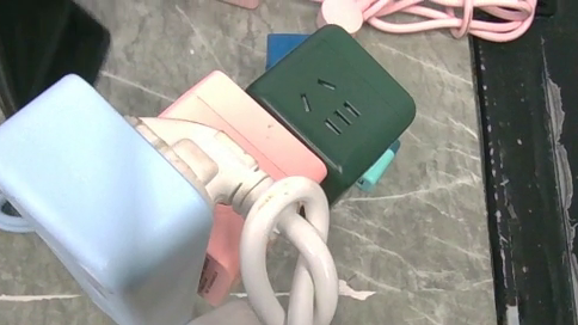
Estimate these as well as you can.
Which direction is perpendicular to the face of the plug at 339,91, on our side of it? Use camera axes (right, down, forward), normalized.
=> x=0.24, y=-0.41, z=-0.88
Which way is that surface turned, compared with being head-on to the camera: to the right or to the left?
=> To the right.
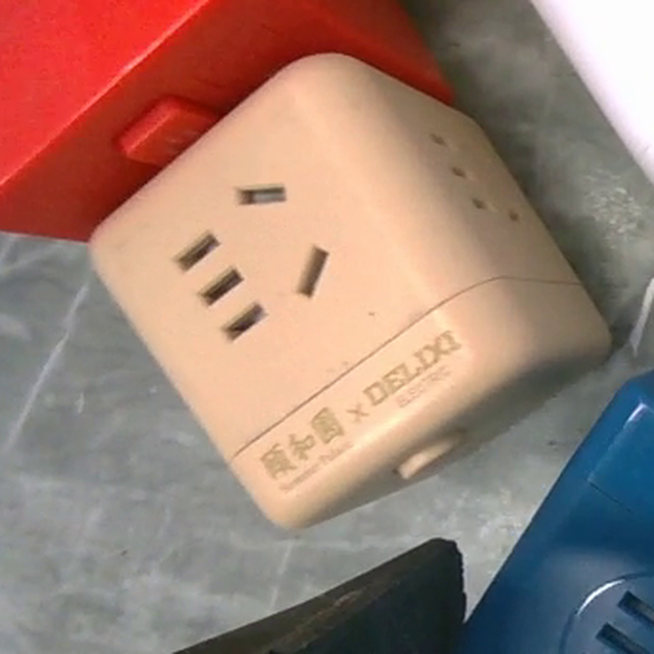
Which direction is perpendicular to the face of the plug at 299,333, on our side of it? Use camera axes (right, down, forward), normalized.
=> x=-0.55, y=0.05, z=-0.83
